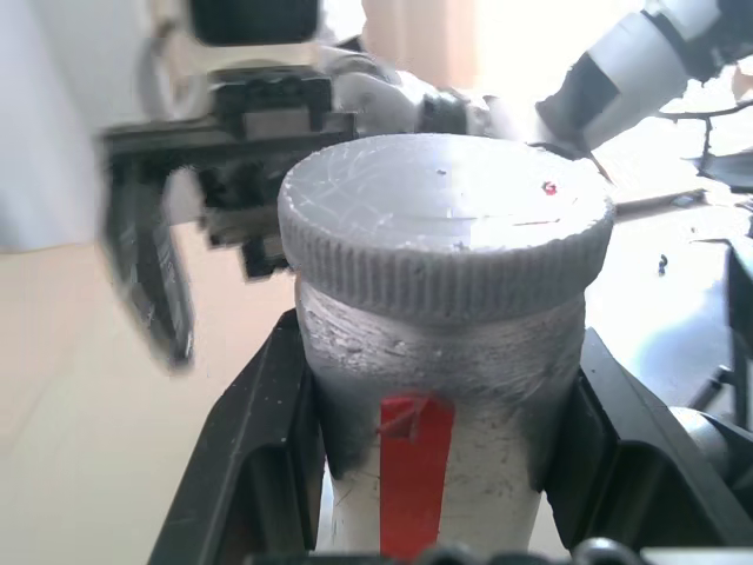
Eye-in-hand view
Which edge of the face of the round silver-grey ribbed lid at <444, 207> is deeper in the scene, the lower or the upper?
the upper edge
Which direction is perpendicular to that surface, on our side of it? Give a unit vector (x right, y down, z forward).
x=0.01, y=-0.82, z=-0.58
